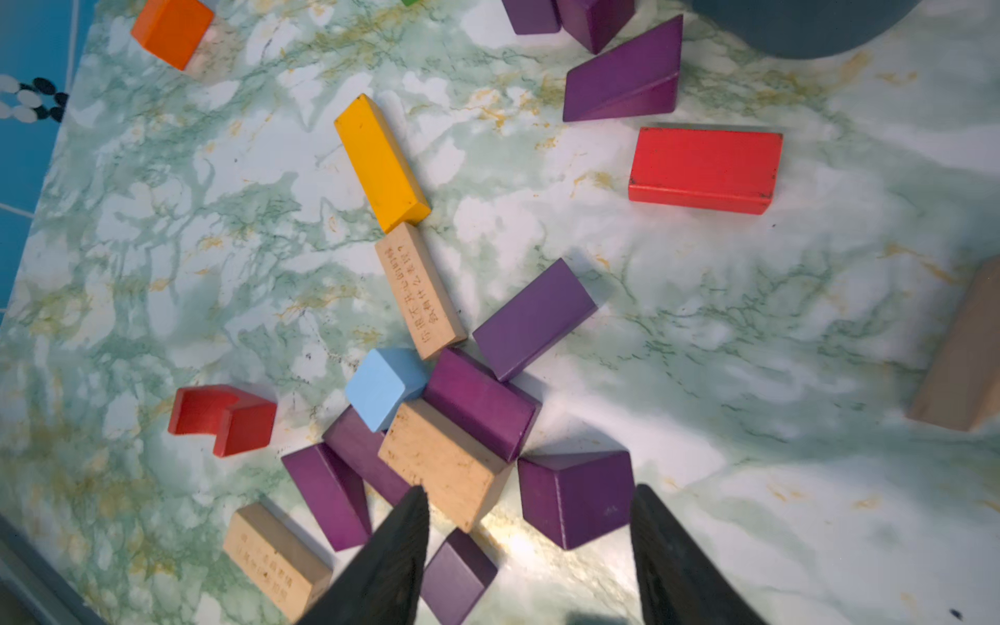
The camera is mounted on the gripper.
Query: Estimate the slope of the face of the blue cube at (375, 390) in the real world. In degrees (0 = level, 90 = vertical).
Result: 1 degree
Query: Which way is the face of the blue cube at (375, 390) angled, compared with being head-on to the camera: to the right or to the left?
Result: left
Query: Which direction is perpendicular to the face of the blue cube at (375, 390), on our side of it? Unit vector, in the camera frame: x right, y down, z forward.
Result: x=-0.35, y=-0.09, z=-0.93
